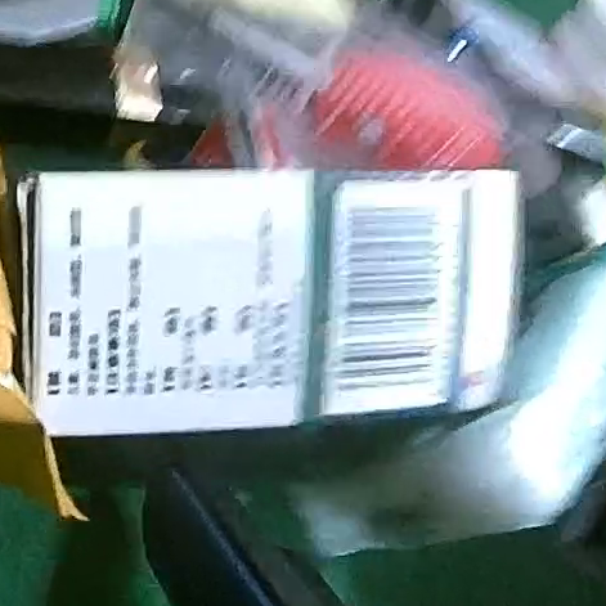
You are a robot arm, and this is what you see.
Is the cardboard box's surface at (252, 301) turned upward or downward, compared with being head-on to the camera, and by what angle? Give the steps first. Normal (right, down, forward): [0.32, 0.01, -0.95]
Result: 0 degrees
